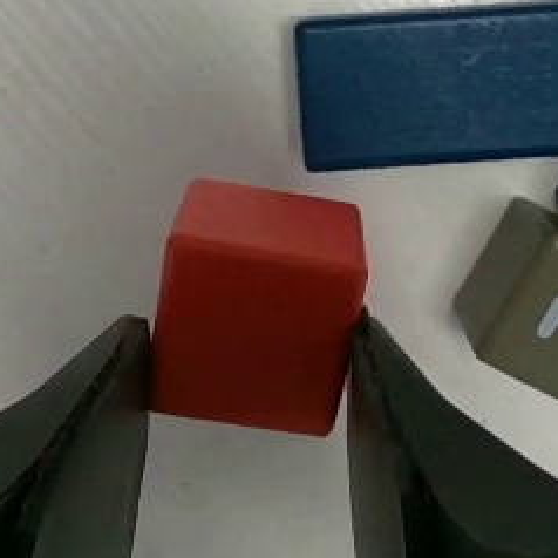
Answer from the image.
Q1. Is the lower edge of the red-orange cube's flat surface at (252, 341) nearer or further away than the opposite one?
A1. Further away.

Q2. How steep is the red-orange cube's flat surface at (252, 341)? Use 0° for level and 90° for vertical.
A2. 4°.

